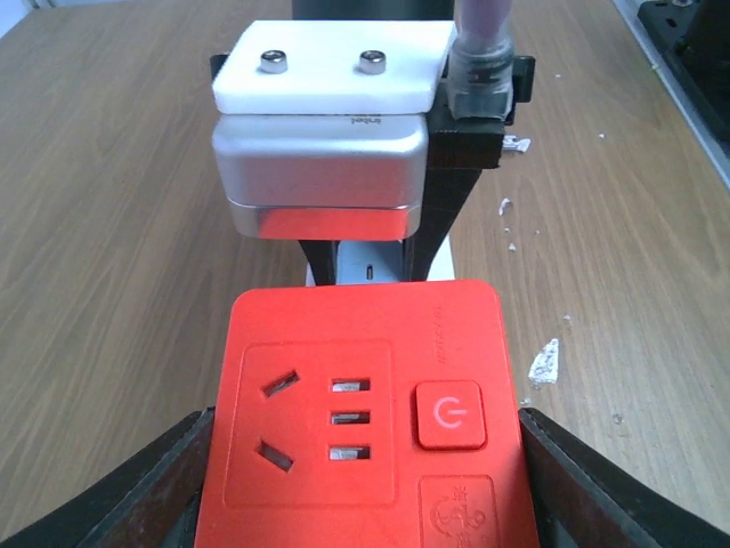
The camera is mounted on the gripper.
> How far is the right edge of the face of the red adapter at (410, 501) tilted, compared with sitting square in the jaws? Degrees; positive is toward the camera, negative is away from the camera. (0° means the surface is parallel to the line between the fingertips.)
3
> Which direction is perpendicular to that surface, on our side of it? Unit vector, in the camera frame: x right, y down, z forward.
x=-0.06, y=-0.48, z=-0.88
